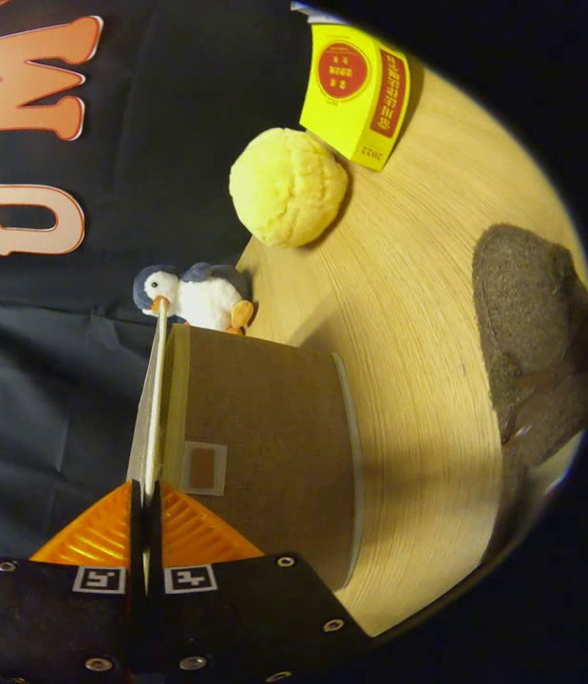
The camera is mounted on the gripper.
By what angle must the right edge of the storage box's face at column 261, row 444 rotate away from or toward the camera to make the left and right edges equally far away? Turn it 32° toward the camera.
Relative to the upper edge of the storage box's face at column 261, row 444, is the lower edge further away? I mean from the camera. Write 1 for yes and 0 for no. 0
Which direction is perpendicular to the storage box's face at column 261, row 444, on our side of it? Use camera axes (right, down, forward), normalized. [0.56, -0.55, -0.62]
